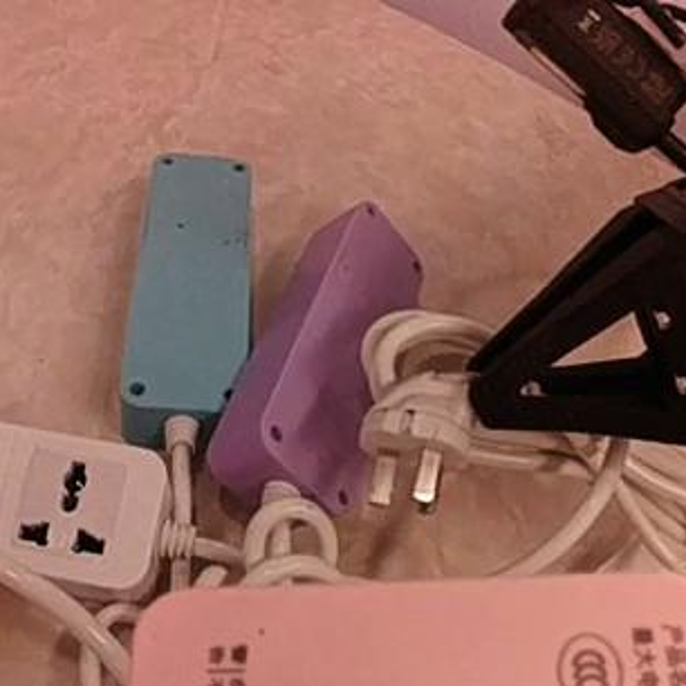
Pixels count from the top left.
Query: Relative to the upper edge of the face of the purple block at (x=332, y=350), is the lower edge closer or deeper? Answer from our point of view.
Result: Closer
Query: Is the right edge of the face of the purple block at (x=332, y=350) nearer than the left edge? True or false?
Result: False
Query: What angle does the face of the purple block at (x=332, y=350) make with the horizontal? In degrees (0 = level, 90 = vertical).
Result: 34°
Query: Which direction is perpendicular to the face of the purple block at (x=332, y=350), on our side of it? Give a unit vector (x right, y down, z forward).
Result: [0.72, -0.33, -0.61]
